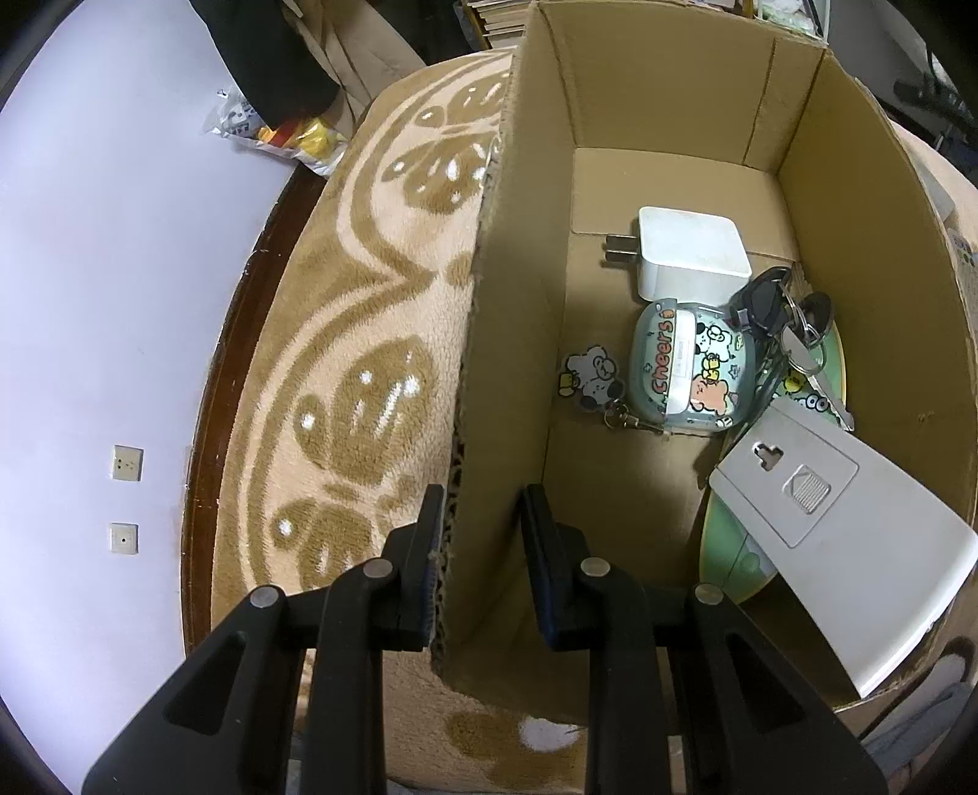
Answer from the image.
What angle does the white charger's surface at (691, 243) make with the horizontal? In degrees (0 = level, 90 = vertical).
16°
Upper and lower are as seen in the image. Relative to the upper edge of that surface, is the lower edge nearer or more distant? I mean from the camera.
nearer
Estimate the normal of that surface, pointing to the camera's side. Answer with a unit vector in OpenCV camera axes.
[-0.21, -0.45, -0.87]
